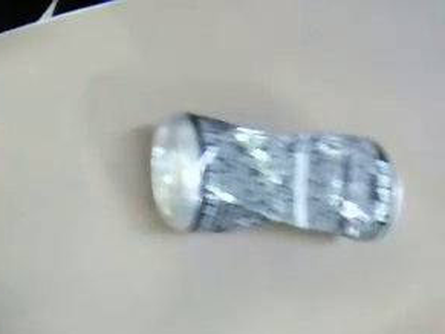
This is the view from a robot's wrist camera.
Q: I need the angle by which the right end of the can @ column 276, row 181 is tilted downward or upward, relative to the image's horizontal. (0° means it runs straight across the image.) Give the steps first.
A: Ends: right column 399, row 195; left column 150, row 175
Result: 5 deg down.
